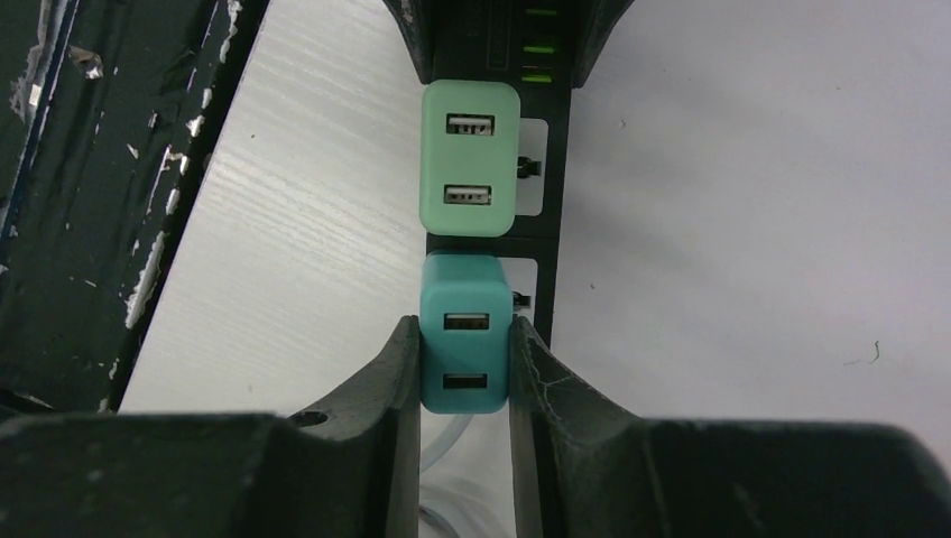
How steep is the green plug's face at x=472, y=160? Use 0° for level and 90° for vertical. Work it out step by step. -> Normal (right, down, forward): x=0.11, y=0.17, z=-0.98
Up: x=0.02, y=0.18, z=-0.98
Result: 5°
